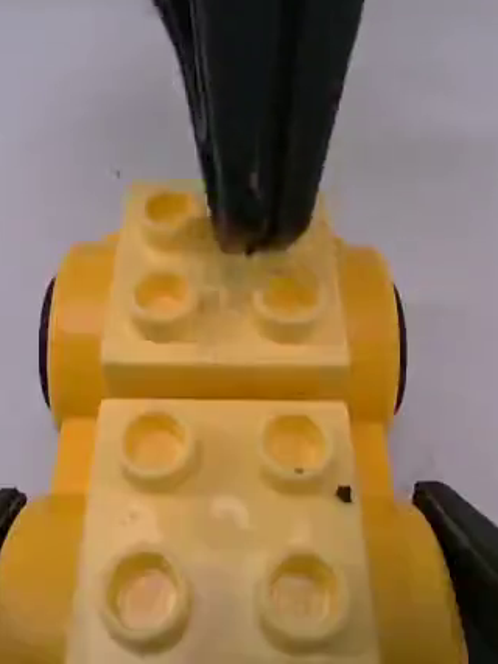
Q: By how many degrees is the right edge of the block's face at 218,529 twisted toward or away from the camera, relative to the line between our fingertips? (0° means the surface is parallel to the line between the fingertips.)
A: away from the camera by 1°
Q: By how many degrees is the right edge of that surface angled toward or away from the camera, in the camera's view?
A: 0°
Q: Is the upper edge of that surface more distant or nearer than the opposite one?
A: more distant
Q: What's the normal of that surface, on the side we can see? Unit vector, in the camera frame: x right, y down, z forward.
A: [0.05, -0.55, -0.83]
